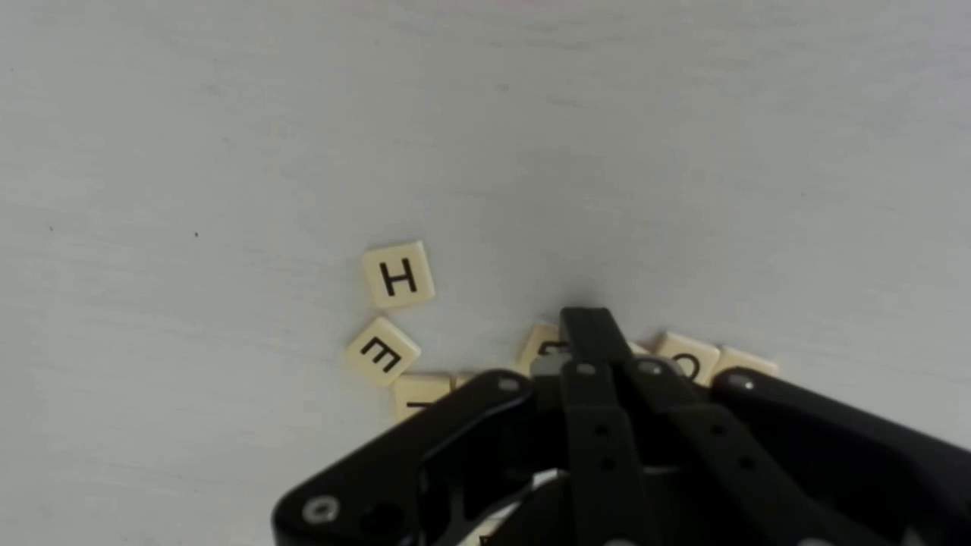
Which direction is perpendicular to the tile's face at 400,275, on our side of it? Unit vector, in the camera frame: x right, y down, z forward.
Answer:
x=-0.05, y=0.36, z=-0.93
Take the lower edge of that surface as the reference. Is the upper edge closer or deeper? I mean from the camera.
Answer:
closer
